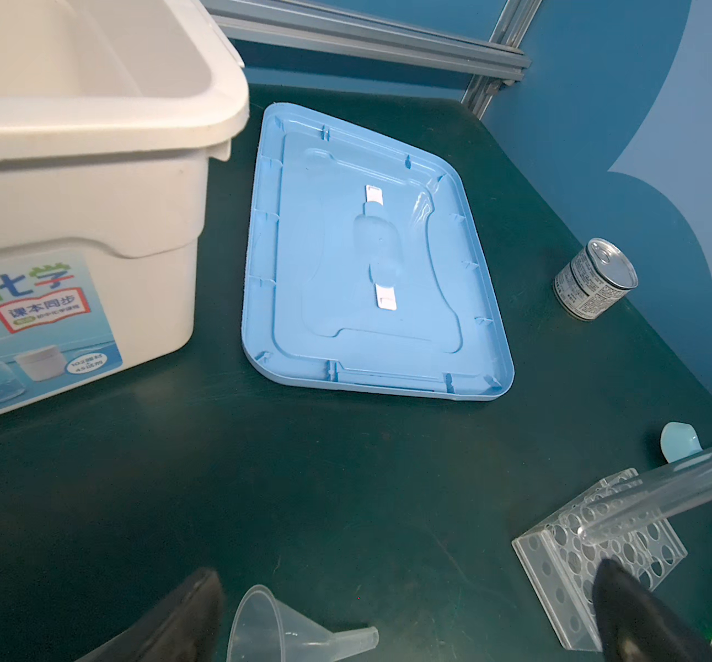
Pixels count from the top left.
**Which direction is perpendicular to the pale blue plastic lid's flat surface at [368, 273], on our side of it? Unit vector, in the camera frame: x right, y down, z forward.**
(0.29, -0.55, -0.79)

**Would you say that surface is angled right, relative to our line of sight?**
yep

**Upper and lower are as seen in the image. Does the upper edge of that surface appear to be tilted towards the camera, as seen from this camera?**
nope

